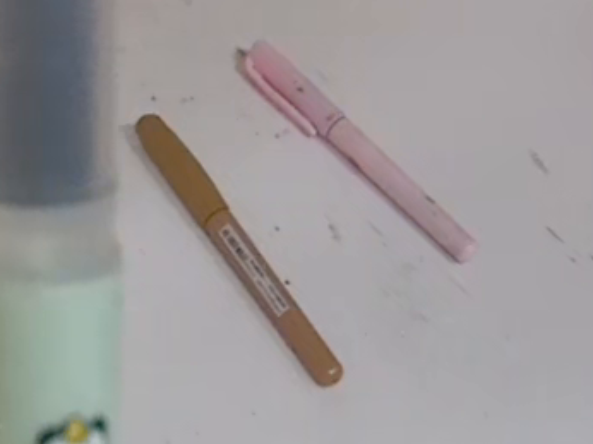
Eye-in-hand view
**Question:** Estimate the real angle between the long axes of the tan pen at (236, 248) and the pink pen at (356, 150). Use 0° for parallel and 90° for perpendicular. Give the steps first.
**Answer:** Ends: upper (142, 116); lower (334, 383)
Axis, lower to upper (right, down, forward): (-0.55, -0.67, 0.50)
Other ends: right (473, 254); left (244, 49)
Other axis, left to right: (0.67, 0.63, -0.40)
Result: 9 degrees

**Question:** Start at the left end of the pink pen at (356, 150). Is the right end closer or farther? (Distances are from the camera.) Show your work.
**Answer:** Ends: right (473, 254); left (244, 49)
Axis, left to right (right, down, forward): (0.67, 0.63, -0.40)
Result: closer

